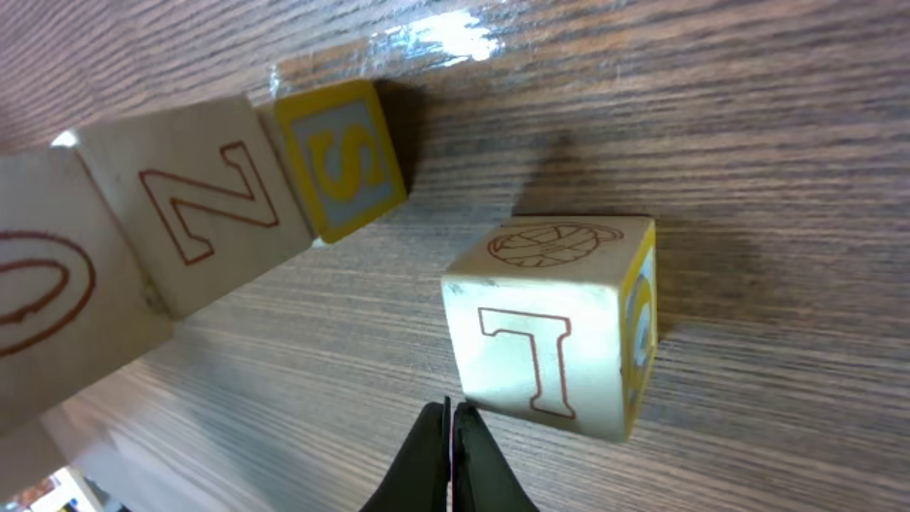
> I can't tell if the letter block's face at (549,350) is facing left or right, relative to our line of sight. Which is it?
Left
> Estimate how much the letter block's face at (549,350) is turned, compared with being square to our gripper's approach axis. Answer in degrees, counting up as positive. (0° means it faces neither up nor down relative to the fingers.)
-2
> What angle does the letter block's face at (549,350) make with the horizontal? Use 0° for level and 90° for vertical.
3°
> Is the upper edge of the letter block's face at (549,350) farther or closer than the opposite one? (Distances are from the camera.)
Closer
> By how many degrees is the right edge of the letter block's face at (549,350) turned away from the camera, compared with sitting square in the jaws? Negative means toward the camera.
-29
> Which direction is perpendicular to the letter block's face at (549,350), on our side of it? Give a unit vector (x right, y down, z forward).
x=-0.48, y=0.39, z=-0.79
